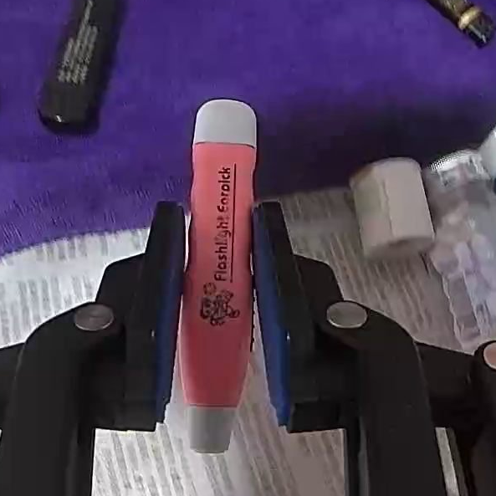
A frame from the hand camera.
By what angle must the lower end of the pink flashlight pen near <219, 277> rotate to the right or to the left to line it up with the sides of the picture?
Turn it right by 3 degrees.
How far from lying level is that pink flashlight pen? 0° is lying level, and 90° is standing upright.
8 degrees.
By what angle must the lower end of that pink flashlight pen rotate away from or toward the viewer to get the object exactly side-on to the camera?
Turn it away from the viewer by 9 degrees.
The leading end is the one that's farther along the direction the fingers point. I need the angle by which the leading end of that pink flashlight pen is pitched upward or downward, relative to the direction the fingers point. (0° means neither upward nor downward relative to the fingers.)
Up by 45 degrees.
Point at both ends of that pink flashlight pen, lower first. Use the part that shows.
<210, 453> and <227, 99>
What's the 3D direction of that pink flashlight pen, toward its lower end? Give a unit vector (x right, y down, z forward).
x=-0.02, y=0.98, z=-0.20
